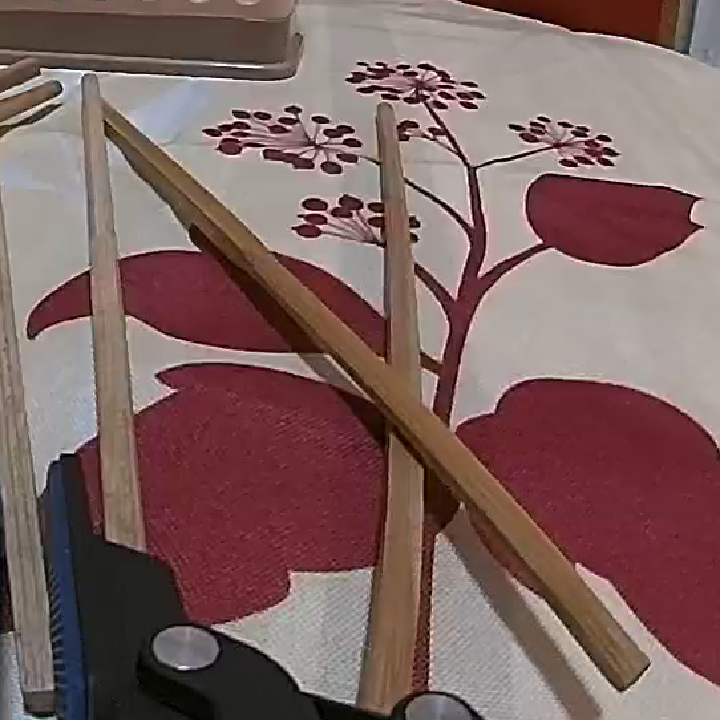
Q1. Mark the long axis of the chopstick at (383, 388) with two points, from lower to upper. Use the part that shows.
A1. (637, 678) and (99, 115)

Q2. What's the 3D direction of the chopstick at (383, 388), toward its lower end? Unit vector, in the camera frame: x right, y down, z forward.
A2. x=0.55, y=0.54, z=-0.64

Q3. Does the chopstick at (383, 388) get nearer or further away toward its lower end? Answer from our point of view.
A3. nearer

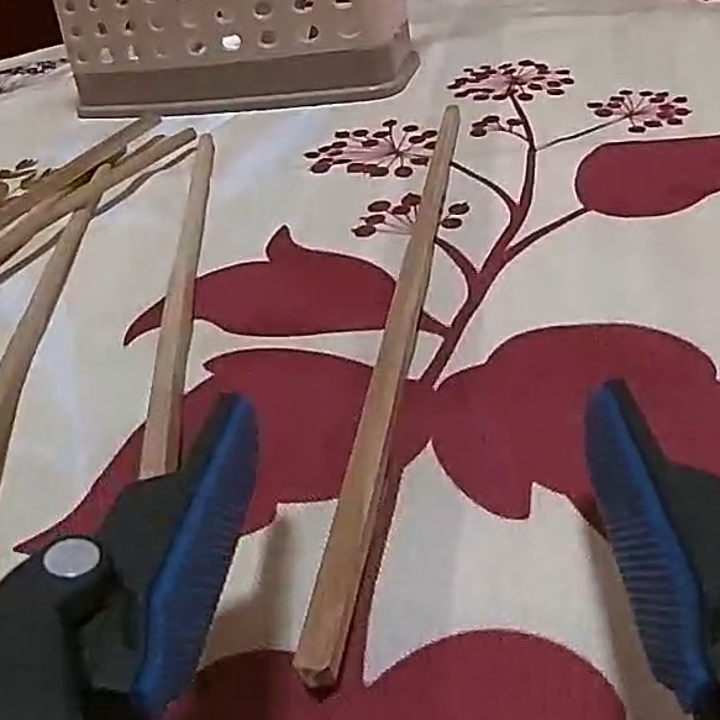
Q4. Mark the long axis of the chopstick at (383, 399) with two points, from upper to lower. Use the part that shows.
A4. (455, 106) and (312, 688)

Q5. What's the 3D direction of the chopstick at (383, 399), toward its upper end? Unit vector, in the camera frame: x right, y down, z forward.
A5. x=0.19, y=-0.63, z=0.75

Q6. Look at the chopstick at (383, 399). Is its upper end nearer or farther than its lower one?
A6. farther

